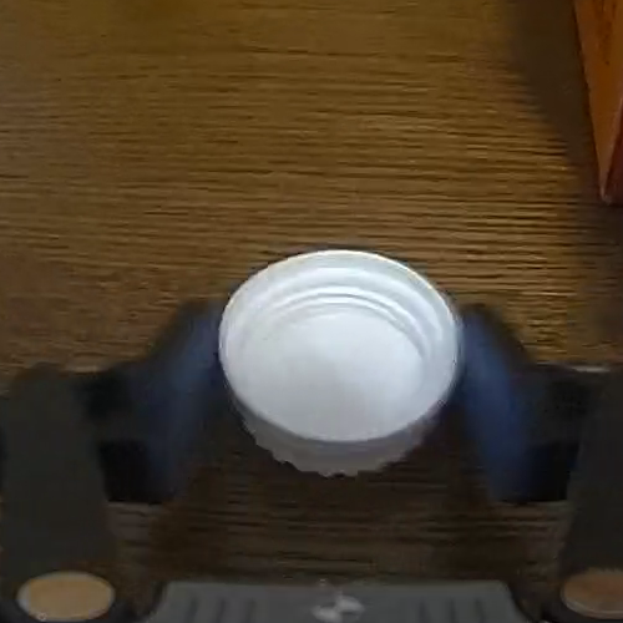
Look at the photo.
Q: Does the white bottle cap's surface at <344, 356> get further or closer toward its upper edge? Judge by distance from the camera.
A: Further.
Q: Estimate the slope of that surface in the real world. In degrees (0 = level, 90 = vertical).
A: 11°.
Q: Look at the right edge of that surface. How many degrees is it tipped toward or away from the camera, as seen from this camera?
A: Away by 3°.
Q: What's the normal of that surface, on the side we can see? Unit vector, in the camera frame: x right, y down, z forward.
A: [0.02, -0.46, -0.89]
